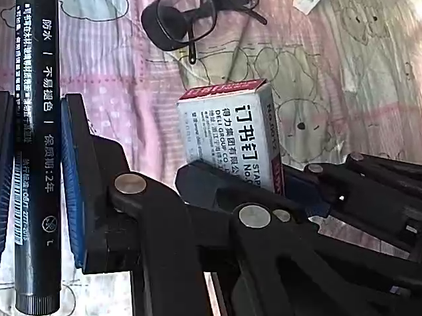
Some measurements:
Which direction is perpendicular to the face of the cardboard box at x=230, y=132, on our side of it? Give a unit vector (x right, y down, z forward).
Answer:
(-0.46, 0.34, -0.82)
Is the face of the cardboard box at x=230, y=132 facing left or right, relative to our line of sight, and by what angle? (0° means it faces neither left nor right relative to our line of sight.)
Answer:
left by 26°
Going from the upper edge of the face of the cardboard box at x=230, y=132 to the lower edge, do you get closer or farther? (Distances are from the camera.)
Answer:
farther
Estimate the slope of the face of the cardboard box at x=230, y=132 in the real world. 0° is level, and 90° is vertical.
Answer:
70°
